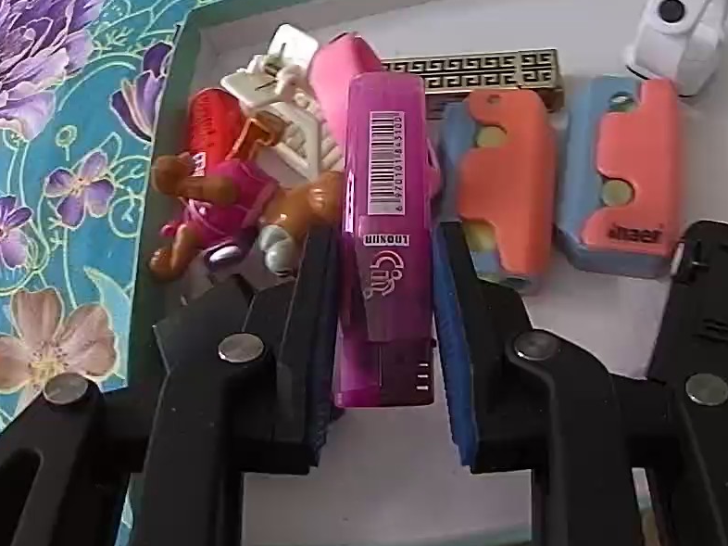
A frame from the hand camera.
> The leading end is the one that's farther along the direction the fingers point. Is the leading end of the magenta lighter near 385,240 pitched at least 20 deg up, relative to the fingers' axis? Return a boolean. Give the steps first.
Ends: upper 386,71; lower 384,407
Axis, lower to upper (right, down, forward): [0.02, -0.98, 0.21]
Fingers: [0.02, -0.54, 0.84]
Result: True
